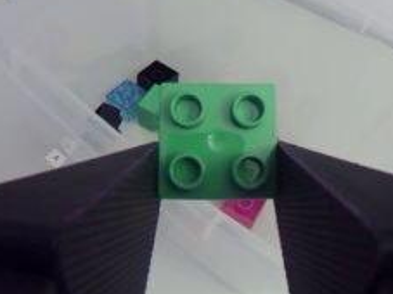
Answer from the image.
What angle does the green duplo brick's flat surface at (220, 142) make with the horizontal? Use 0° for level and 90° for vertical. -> 33°
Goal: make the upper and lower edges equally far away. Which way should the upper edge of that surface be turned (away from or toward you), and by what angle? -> 0°
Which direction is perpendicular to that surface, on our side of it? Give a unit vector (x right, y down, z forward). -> [-0.05, 0.02, -1.00]
